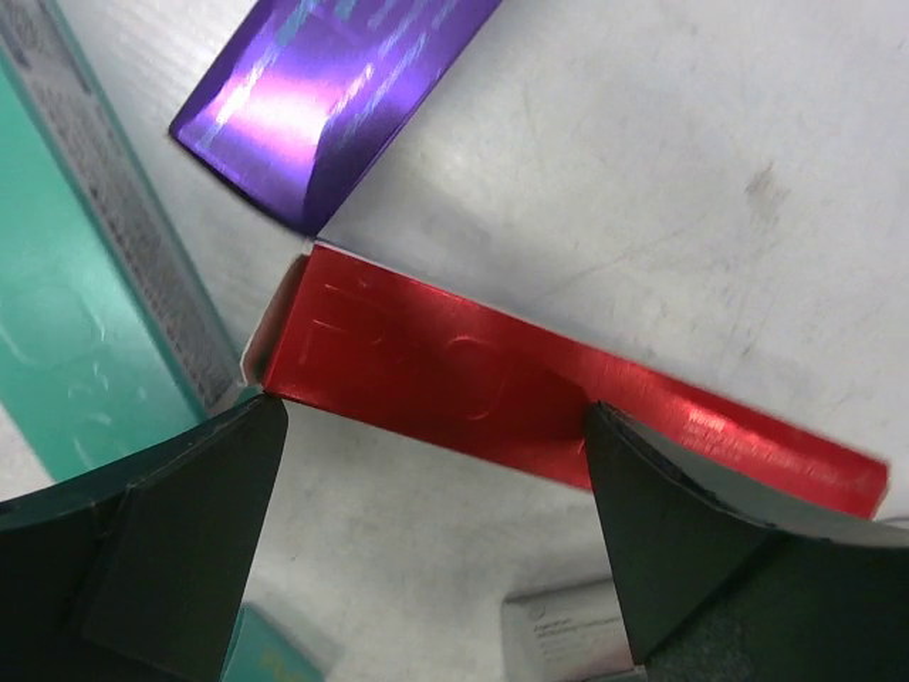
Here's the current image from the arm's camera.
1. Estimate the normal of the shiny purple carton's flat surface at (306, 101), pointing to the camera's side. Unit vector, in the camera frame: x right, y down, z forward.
x=0.16, y=0.24, z=-0.96
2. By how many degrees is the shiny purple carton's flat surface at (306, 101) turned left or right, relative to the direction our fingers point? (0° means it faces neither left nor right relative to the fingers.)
12° right
